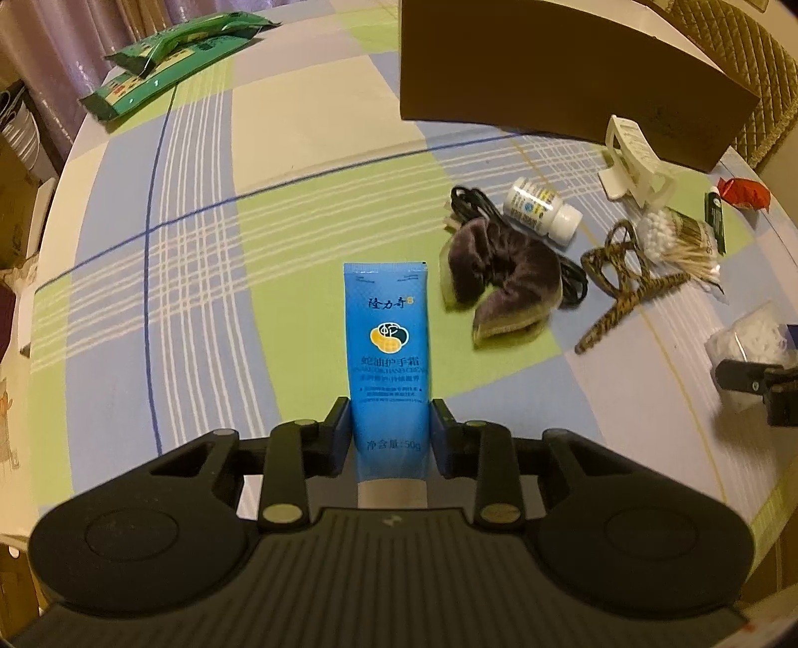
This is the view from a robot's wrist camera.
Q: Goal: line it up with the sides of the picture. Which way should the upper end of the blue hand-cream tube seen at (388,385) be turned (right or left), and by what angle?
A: turn it right by 2 degrees
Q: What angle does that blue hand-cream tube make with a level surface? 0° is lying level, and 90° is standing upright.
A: 24 degrees
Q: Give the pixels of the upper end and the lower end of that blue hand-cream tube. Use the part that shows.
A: (384,262) and (392,508)
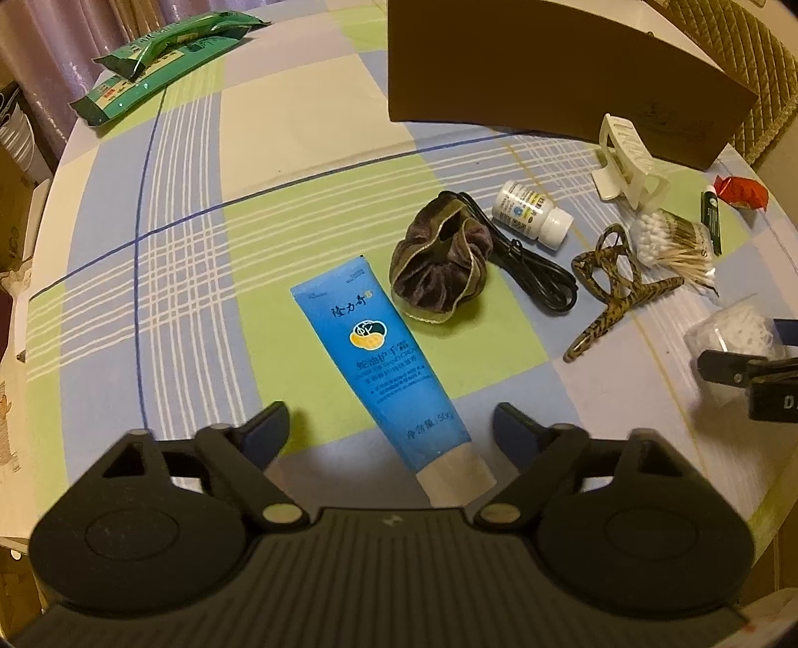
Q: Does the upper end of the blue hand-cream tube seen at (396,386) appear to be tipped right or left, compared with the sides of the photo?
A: left
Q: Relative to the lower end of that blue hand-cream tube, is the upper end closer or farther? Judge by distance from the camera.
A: farther
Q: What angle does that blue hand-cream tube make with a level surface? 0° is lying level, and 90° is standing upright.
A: 14 degrees
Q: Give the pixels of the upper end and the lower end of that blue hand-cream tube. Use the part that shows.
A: (325,267) and (469,502)
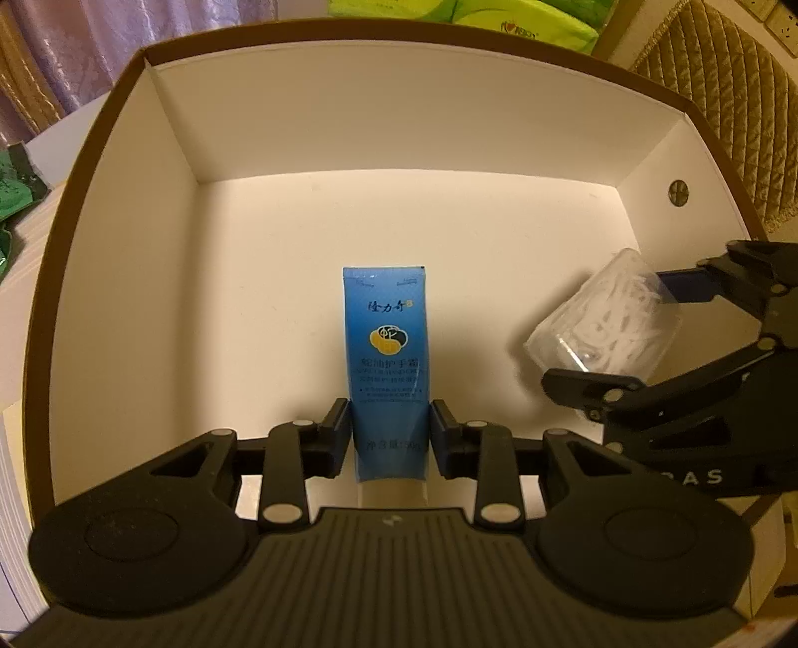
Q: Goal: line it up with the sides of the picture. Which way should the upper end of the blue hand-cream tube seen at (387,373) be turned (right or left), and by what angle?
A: turn it right by 2 degrees
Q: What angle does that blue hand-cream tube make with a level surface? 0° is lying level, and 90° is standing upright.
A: 10 degrees
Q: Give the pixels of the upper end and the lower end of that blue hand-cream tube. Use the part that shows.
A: (383,265) and (391,481)
